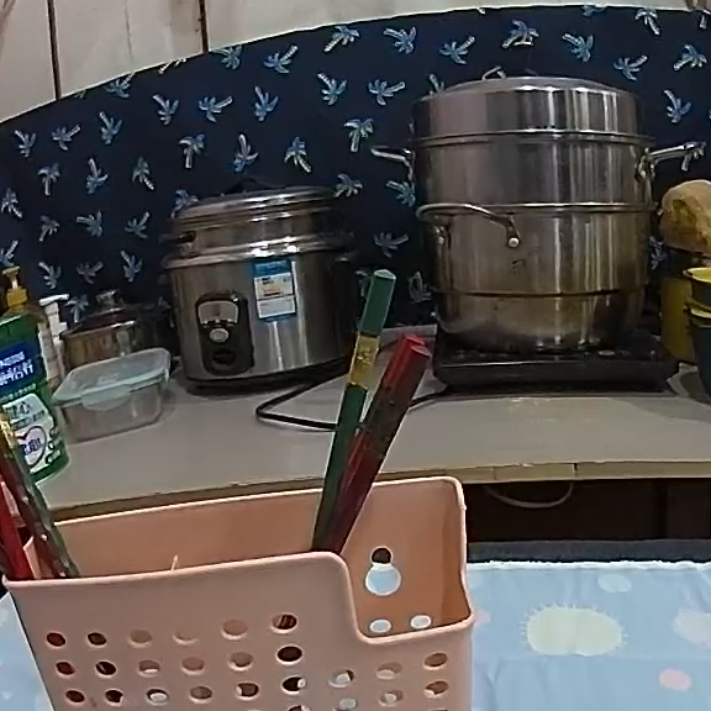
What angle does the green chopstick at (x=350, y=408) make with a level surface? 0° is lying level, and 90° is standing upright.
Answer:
71°.
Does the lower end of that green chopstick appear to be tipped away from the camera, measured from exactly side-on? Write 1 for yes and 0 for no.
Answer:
1
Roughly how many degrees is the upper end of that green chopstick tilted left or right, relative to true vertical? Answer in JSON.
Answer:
{"direction": "right", "degrees": 18}
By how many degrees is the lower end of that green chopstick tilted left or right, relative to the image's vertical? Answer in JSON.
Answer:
{"direction": "left", "degrees": 14}
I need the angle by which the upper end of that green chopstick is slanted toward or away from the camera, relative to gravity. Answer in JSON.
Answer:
{"direction": "toward", "degrees": 8}
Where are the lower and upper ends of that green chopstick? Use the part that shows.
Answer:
(x=317, y=548) and (x=386, y=269)
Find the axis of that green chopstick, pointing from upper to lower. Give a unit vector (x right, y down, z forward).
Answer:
[-0.22, 0.91, 0.34]
